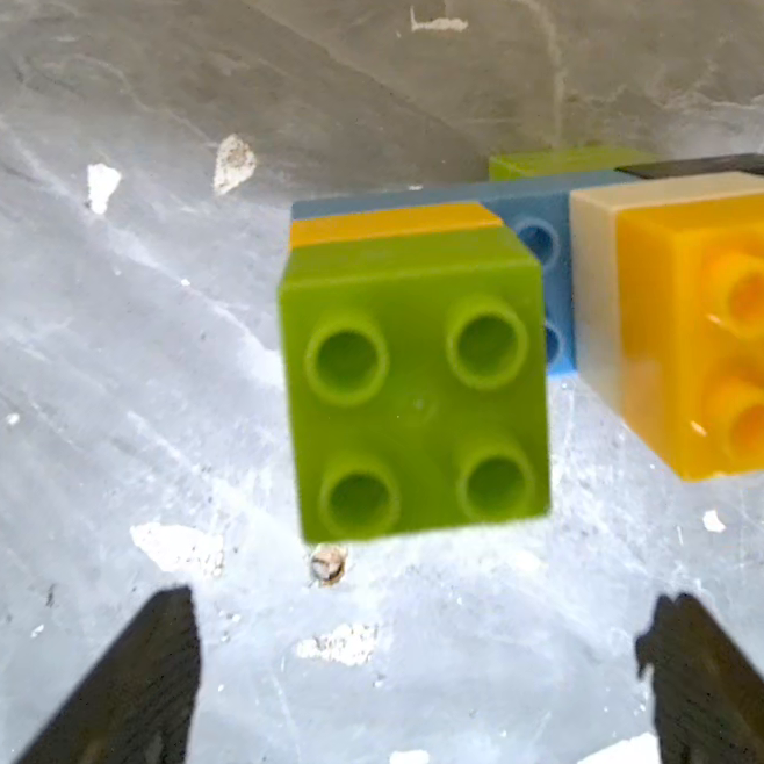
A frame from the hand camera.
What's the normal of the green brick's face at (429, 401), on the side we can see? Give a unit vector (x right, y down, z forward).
x=0.11, y=0.37, z=-0.92
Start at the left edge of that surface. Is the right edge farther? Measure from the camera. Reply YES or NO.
YES
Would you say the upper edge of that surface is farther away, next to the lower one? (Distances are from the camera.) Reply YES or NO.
NO
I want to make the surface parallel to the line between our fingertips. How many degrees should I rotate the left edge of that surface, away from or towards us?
turn it away from us by 8 degrees
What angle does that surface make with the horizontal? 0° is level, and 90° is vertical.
2 degrees
